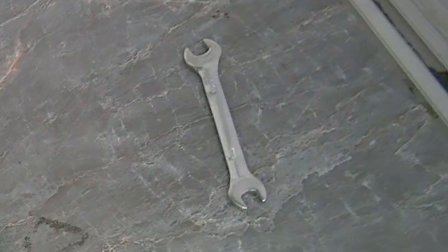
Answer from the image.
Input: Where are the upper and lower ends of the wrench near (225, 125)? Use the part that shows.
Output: (199, 41) and (250, 208)
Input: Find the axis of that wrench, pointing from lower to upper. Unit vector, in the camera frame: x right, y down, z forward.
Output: x=-0.27, y=-0.83, z=0.48
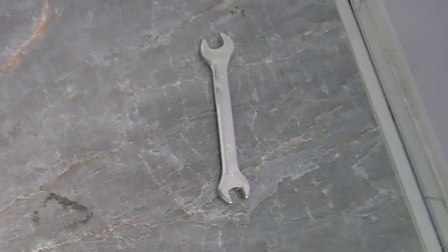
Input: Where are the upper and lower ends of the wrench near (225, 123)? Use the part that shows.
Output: (215, 34) and (233, 202)
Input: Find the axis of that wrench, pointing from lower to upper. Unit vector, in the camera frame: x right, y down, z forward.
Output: x=-0.18, y=-0.84, z=0.51
